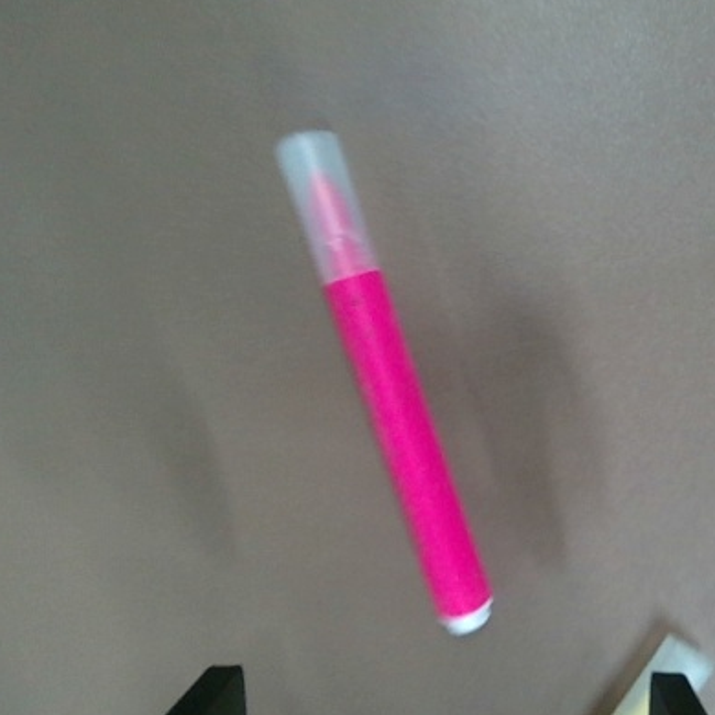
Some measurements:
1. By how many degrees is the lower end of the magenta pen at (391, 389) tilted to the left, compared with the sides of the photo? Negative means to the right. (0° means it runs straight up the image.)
-20
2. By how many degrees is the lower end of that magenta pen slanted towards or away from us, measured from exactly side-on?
towards by 2°
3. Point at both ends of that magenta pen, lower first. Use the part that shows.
(478, 629) and (300, 132)
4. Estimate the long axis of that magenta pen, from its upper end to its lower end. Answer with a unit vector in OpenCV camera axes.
[0.33, 0.94, -0.09]
